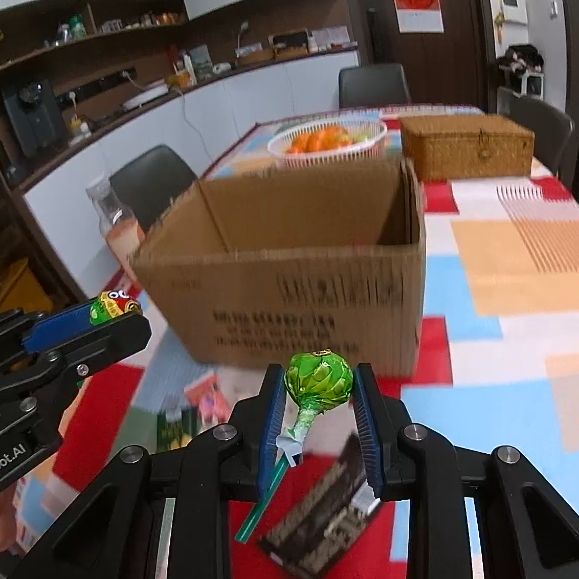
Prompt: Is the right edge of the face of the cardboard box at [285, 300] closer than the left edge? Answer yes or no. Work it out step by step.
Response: Normal (right, down, forward): x=-0.25, y=0.71, z=-0.66
Result: Yes.

